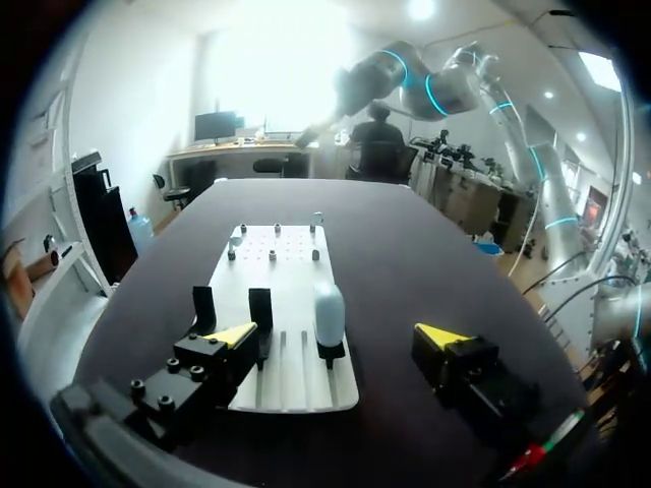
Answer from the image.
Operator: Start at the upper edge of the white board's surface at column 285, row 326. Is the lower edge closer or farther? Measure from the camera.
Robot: Closer.
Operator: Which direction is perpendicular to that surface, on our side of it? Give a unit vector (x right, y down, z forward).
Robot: (0.07, -0.85, -0.52)
